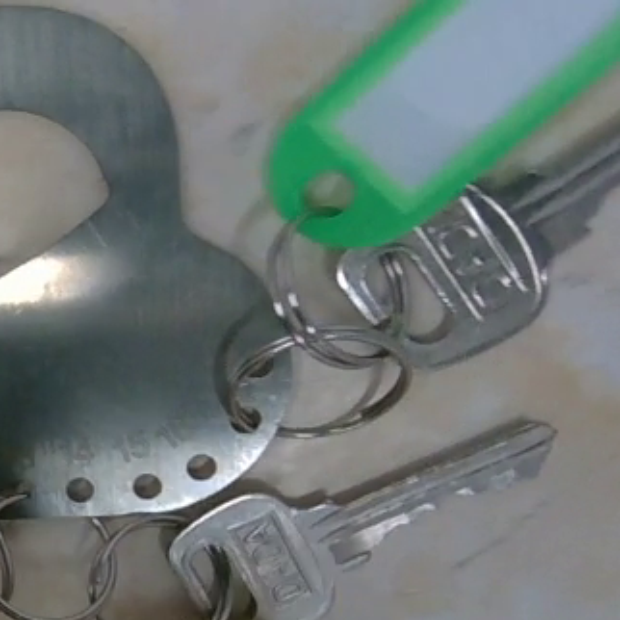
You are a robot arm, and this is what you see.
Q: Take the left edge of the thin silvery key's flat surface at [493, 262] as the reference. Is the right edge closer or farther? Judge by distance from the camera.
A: farther
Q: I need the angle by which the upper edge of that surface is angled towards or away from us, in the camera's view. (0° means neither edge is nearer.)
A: towards by 6 degrees
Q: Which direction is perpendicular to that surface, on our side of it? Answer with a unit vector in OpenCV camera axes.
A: x=0.22, y=0.13, z=-0.97
